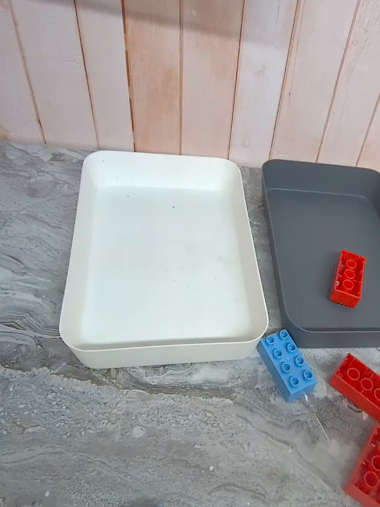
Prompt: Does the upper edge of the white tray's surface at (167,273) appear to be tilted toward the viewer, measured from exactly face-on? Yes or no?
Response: No

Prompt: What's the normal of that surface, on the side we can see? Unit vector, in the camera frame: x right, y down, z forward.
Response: (0.02, -0.69, -0.73)

